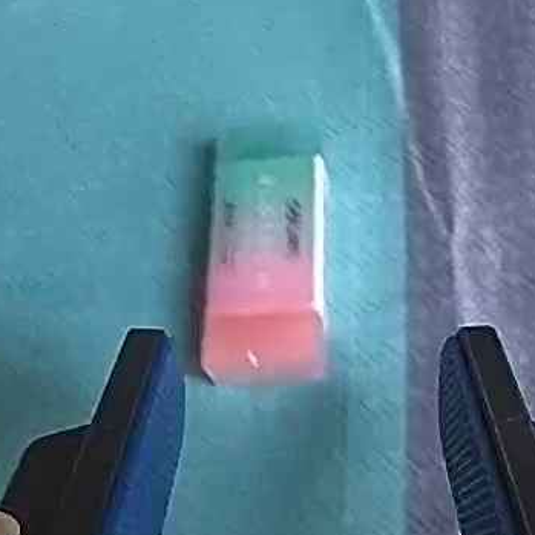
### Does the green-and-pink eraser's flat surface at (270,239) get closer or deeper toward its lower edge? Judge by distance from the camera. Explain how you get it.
Normal (right, down, forward): x=-0.20, y=-0.46, z=-0.87
Result: closer

